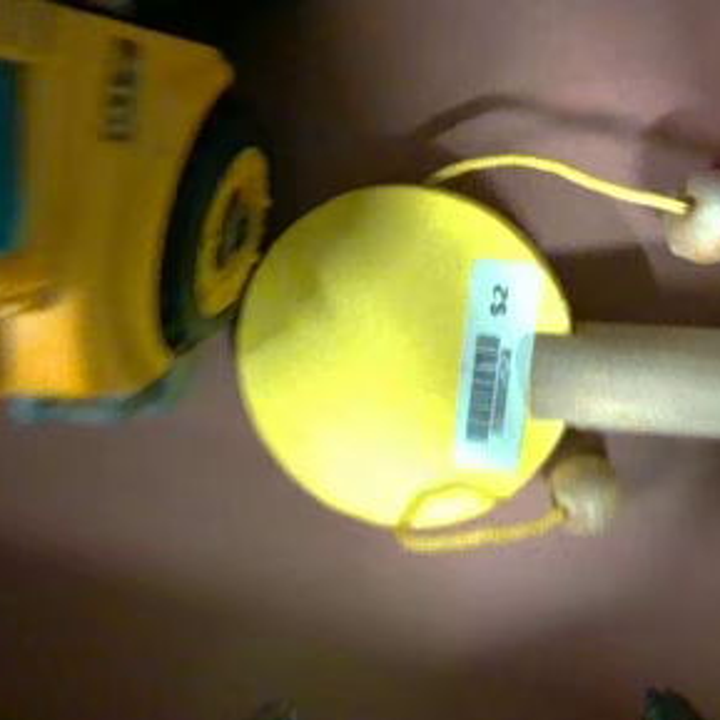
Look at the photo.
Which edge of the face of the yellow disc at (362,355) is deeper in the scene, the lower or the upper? lower
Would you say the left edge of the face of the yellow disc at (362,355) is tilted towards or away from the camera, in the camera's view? away
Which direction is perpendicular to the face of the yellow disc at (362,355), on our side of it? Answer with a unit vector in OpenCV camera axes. (-0.23, 0.19, -0.96)
